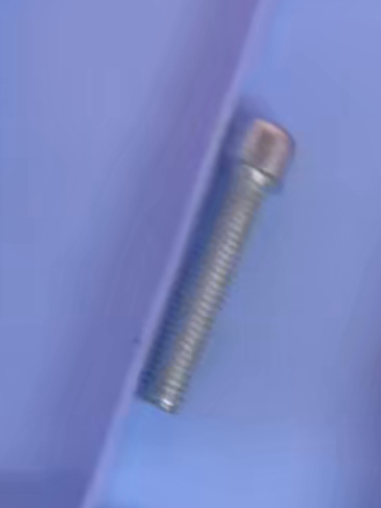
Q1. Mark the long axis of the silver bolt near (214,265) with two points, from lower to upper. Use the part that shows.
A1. (154,406) and (274,123)

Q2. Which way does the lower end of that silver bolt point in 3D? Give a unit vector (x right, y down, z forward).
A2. (-0.41, 0.89, -0.19)

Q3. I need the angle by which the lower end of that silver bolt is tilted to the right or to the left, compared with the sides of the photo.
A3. 23 degrees to the left.

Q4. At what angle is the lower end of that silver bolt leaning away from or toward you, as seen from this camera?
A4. 11 degrees toward me.

